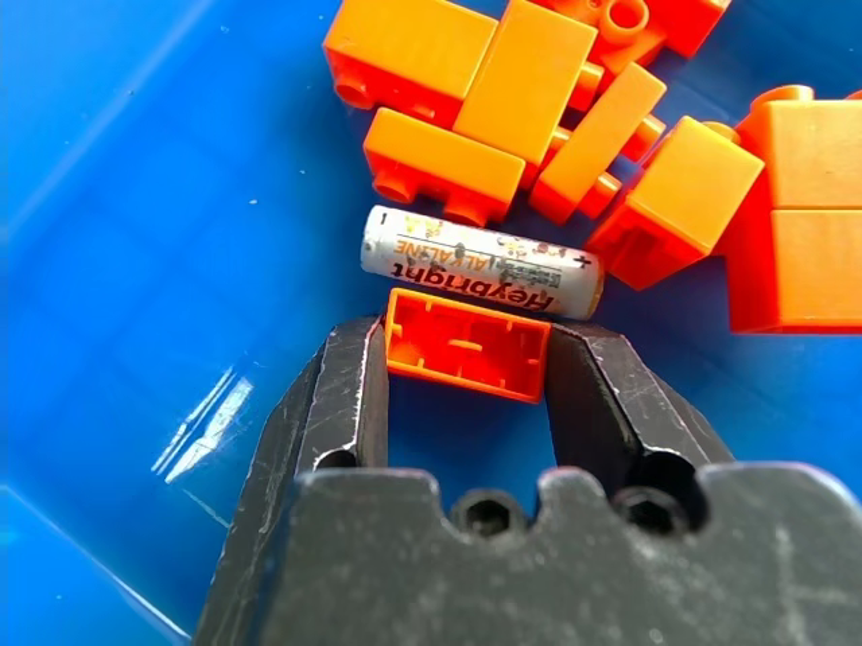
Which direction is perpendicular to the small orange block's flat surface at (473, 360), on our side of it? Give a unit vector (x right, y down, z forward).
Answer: x=0.01, y=-0.03, z=-1.00
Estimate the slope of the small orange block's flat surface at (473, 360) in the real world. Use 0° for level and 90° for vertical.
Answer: 6°
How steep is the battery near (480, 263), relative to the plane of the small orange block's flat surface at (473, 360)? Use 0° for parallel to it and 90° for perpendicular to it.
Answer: 2°
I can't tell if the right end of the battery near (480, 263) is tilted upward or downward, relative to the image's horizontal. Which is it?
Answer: Downward
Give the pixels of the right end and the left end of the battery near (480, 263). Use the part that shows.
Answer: (601, 291) and (363, 237)
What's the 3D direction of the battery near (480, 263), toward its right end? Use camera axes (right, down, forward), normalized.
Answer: x=0.97, y=0.23, z=-0.03
